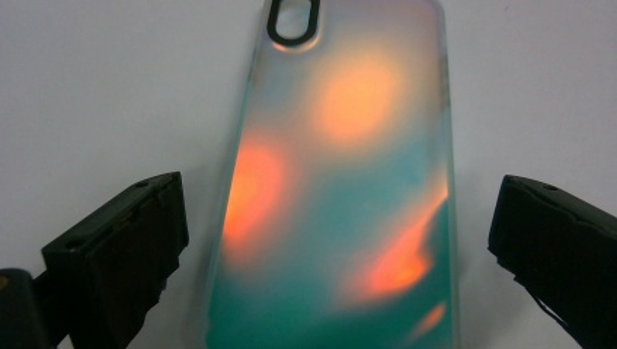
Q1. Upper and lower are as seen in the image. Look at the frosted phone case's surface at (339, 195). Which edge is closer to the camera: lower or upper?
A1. lower

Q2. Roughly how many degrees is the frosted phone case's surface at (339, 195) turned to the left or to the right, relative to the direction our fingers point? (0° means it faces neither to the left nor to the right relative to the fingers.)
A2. 0°

